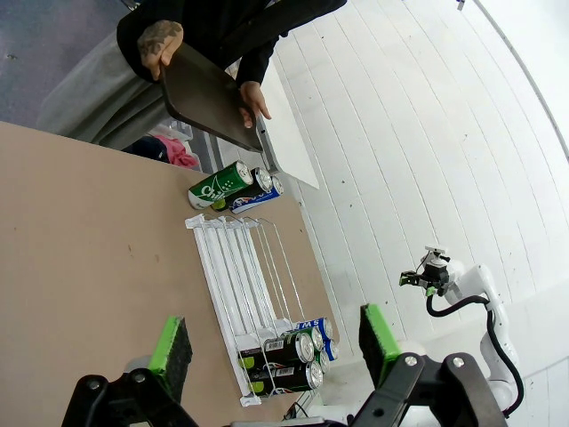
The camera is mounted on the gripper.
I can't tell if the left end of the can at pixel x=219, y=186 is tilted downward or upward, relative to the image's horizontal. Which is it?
Down.

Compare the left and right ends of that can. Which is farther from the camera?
Left.

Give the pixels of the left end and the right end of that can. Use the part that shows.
x=189, y=201 and x=248, y=170

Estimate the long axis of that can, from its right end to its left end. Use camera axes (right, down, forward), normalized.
(-0.86, 0.37, 0.35)

